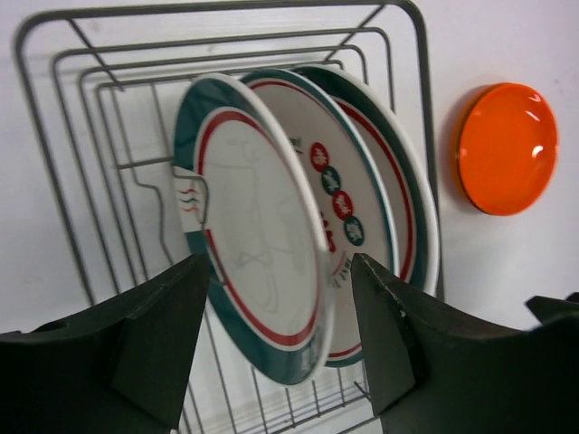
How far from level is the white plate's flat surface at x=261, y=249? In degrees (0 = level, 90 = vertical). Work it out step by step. Normal (right, down, forward): x=-0.82, y=0.20, z=-0.53
Up: x=0.33, y=0.17, z=-0.93
Result: 75 degrees
